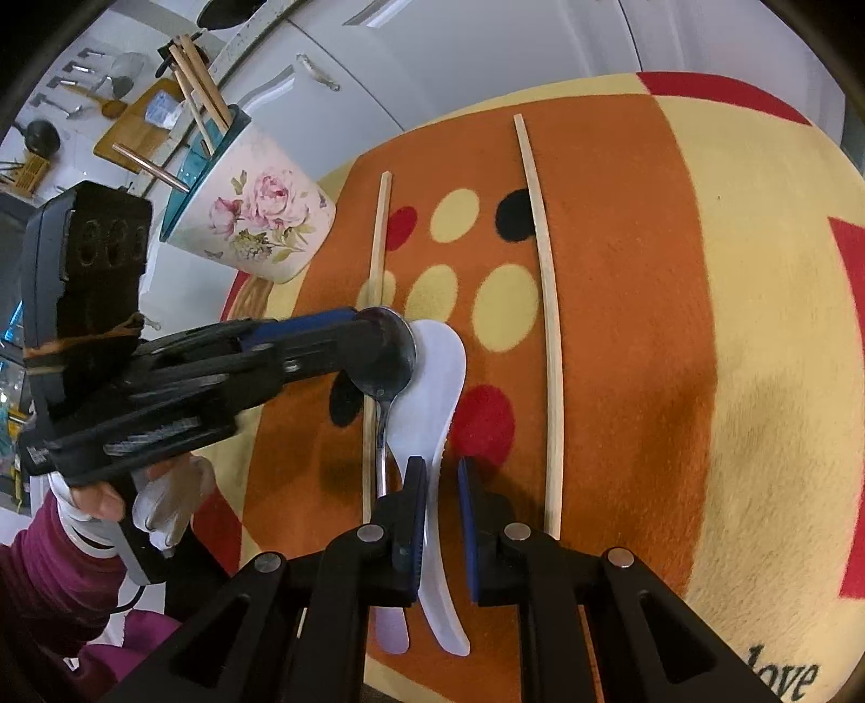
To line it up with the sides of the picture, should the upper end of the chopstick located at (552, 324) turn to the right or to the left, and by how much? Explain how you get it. Ends: upper (517, 113); lower (551, 539)
Result: turn it 4 degrees right
